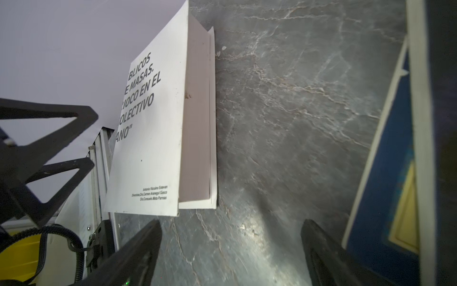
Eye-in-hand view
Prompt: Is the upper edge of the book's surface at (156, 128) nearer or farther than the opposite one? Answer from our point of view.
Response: Farther.

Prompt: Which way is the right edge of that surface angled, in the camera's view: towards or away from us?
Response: Towards.

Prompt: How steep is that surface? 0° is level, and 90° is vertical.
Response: 1 deg.

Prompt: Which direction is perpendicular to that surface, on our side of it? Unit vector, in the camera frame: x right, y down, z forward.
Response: x=-0.60, y=-0.22, z=-0.77

